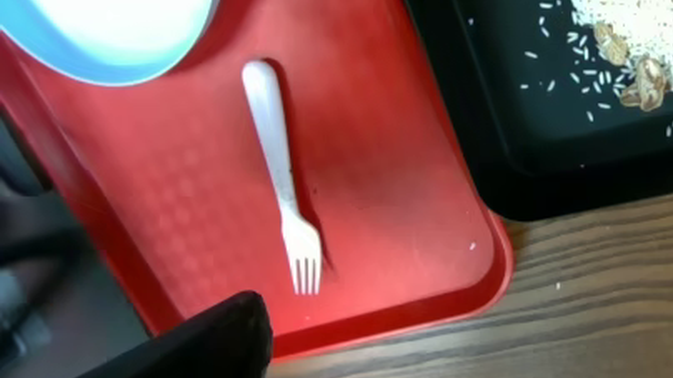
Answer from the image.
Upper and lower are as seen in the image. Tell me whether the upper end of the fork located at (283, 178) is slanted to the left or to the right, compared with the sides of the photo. To the left.
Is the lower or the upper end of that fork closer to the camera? The upper end.
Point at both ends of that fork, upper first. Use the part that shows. (254, 61) and (313, 294)
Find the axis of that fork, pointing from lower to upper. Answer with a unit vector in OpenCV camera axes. [-0.21, -0.90, -0.37]
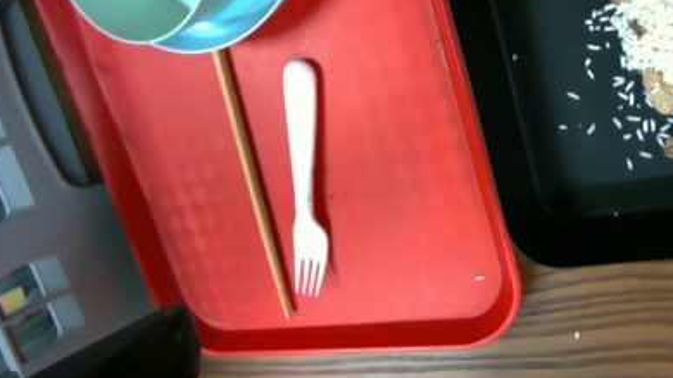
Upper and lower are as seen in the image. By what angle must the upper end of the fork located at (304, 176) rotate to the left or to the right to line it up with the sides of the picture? Turn it 3° to the right.
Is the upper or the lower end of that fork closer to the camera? The upper end.
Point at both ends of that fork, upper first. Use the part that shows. (298, 61) and (310, 295)
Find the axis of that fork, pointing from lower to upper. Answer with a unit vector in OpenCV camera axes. [-0.04, -0.92, -0.39]
